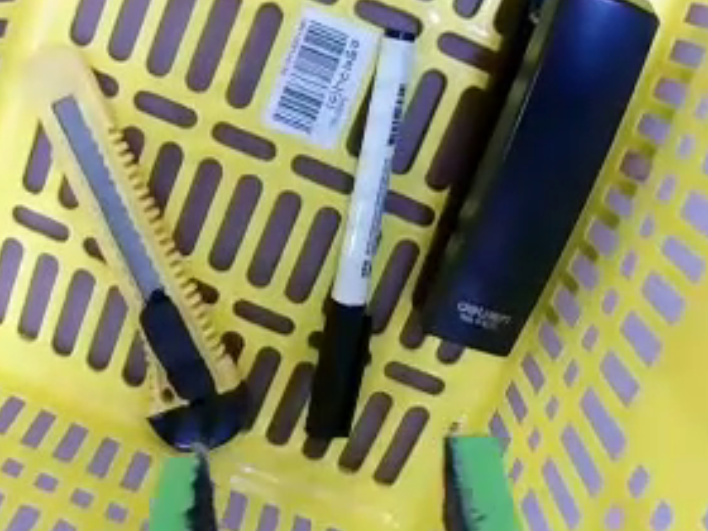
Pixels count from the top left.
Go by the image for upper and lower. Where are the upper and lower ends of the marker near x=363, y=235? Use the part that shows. x=396, y=31 and x=326, y=438
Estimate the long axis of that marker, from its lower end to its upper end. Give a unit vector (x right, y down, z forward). [0.16, -0.94, -0.30]
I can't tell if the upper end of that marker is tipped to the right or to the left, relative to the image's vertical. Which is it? right
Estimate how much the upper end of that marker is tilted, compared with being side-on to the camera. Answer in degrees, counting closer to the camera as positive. 16
